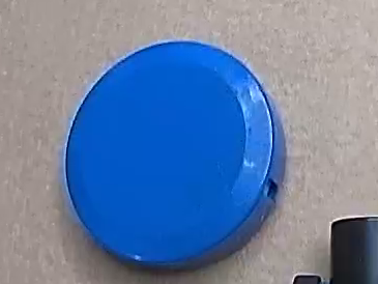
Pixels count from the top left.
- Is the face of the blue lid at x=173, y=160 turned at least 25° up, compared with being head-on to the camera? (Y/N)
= N
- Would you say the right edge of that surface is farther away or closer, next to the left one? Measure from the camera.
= closer
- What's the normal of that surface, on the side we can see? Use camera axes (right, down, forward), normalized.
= x=-0.35, y=-0.28, z=-0.89
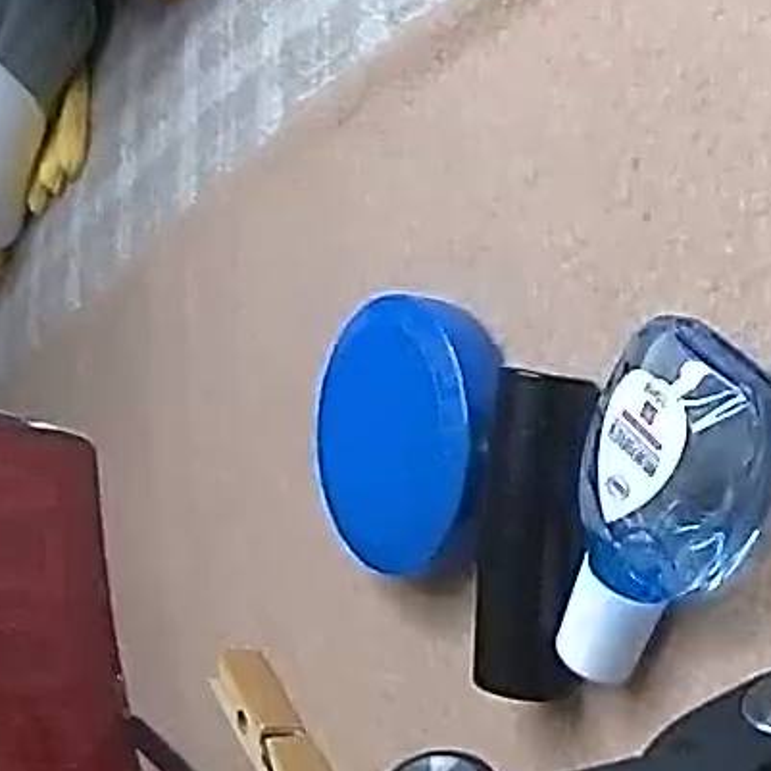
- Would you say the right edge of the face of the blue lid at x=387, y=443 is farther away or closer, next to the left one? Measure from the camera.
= closer
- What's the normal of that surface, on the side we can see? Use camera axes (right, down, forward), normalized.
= x=-0.80, y=-0.07, z=-0.60
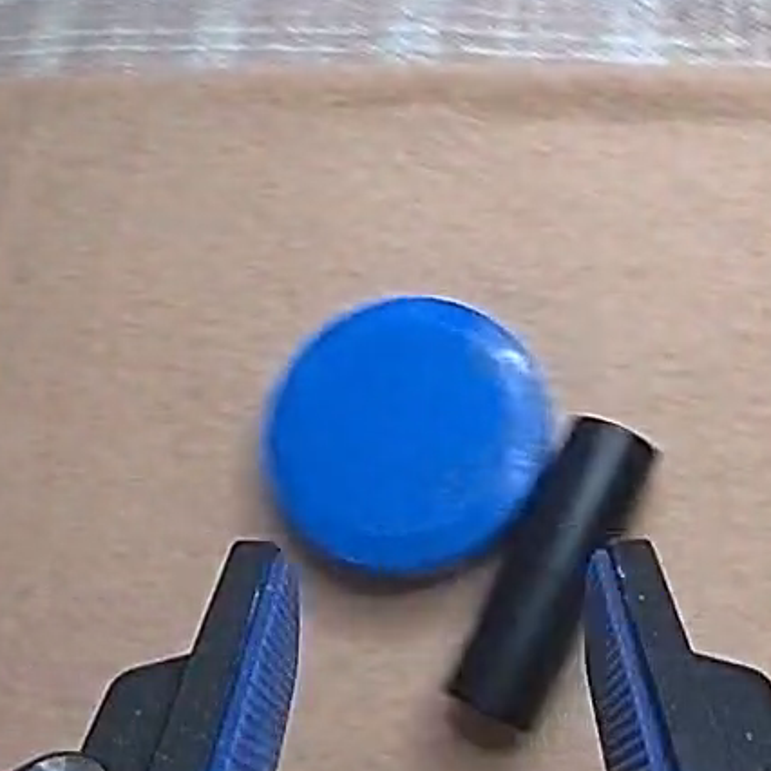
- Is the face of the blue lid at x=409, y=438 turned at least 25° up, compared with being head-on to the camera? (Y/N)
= N
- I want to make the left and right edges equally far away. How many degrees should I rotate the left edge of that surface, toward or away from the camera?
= turn it 12° toward the camera
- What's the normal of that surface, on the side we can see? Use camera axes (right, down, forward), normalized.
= x=-0.23, y=-0.32, z=-0.92
